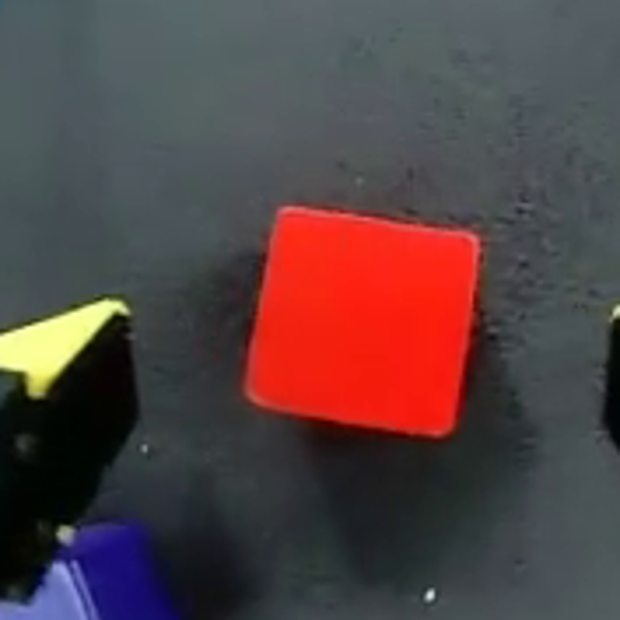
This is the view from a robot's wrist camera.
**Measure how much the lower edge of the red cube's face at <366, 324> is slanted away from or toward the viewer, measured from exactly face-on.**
1 degree toward the viewer

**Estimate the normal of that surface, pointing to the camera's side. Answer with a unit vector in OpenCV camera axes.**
[-0.14, -0.03, -0.99]

